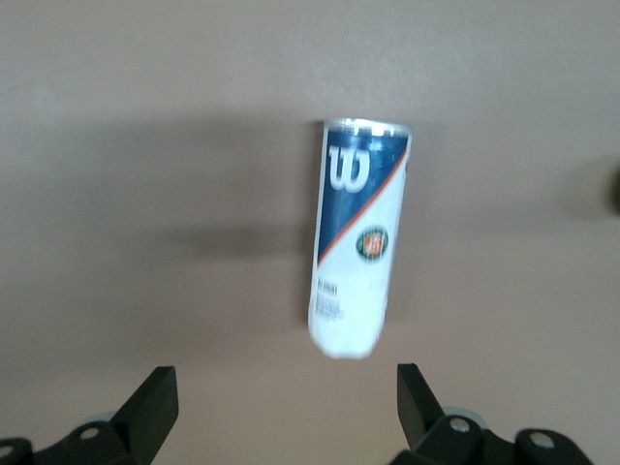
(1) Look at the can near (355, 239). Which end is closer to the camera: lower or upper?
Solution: upper
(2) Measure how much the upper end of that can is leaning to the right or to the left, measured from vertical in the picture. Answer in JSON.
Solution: {"direction": "right", "degrees": 7}
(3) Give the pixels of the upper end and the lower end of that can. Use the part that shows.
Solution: (368, 119) and (341, 358)
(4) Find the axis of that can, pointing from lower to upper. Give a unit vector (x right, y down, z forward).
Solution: (0.07, -0.94, -0.33)
